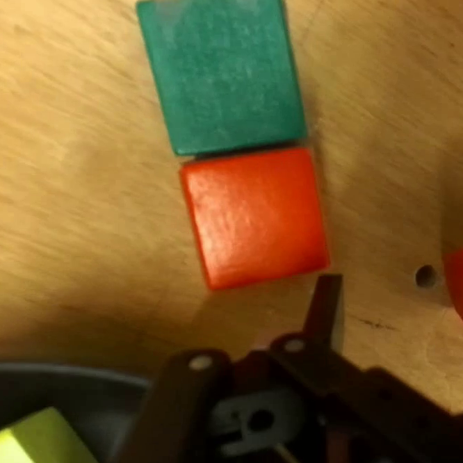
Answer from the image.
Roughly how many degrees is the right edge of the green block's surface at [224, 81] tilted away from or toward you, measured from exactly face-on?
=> 2° toward me
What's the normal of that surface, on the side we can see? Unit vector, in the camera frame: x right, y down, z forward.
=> [-0.04, 0.15, -0.99]
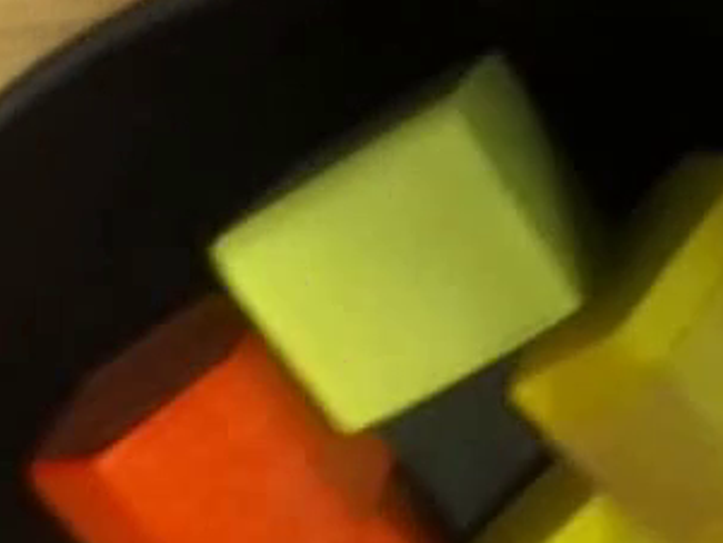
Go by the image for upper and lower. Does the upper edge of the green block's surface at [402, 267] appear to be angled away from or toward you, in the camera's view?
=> toward me
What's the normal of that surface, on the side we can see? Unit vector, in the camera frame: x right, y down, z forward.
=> [-0.12, 0.46, -0.88]
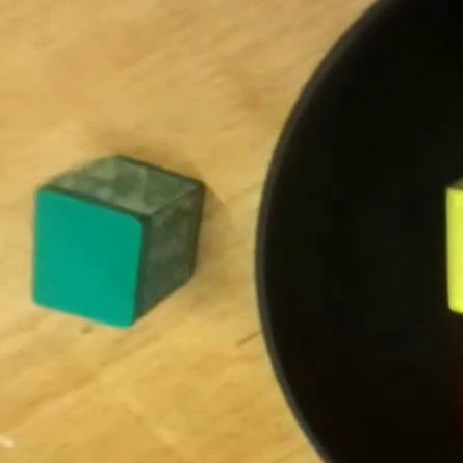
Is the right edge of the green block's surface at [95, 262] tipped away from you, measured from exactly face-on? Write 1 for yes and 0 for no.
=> 0
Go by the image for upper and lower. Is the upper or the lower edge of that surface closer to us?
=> the upper edge
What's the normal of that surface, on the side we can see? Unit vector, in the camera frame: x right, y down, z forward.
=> [-0.37, 0.33, -0.87]
